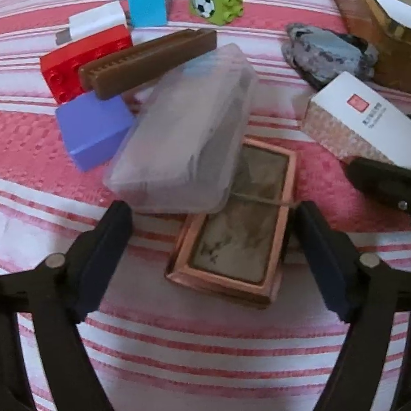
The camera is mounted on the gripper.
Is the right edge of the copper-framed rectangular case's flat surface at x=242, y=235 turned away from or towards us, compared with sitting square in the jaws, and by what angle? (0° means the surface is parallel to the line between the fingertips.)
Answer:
Towards by 1 degree
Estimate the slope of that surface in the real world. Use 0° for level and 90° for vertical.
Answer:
3 degrees
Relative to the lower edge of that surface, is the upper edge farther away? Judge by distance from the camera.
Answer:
Yep
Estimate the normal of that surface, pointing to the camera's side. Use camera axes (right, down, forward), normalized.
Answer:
x=-0.02, y=-0.44, z=-0.90
